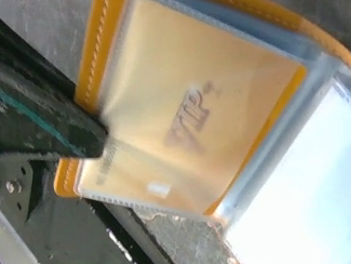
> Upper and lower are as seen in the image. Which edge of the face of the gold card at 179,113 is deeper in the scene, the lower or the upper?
the lower edge
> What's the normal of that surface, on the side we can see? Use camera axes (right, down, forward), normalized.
x=0.06, y=0.65, z=-0.75
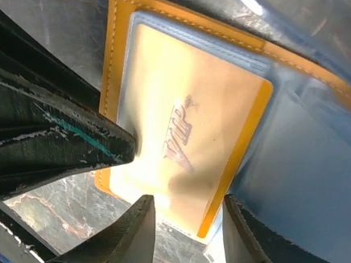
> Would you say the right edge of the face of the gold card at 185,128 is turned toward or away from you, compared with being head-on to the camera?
toward me
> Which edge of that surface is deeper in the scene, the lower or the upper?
the lower edge
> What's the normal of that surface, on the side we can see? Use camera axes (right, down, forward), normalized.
x=-0.49, y=0.40, z=-0.78
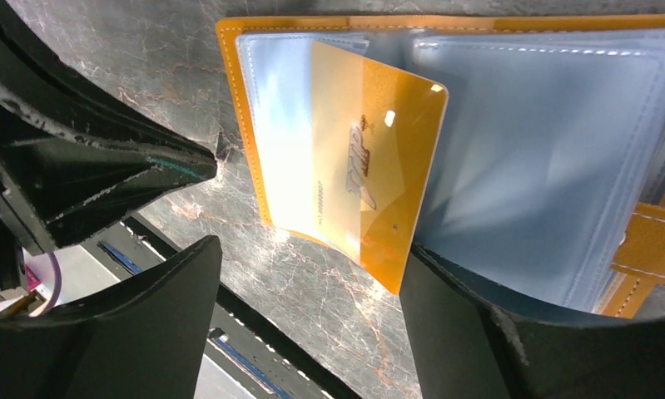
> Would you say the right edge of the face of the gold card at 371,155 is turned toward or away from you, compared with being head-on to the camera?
toward me
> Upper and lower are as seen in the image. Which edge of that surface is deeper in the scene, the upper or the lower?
the lower edge
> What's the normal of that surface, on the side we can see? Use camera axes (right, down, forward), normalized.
x=-0.75, y=0.38, z=-0.54
